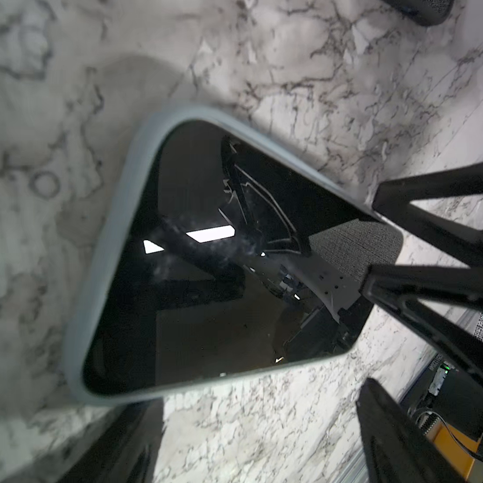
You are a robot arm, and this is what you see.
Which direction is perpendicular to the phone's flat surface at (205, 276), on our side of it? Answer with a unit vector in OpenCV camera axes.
x=0.57, y=0.33, z=-0.75
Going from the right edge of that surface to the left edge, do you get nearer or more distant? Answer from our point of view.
nearer
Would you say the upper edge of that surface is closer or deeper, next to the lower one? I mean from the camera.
closer
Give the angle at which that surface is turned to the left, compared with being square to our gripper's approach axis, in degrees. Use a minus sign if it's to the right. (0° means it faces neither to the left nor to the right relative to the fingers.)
-37
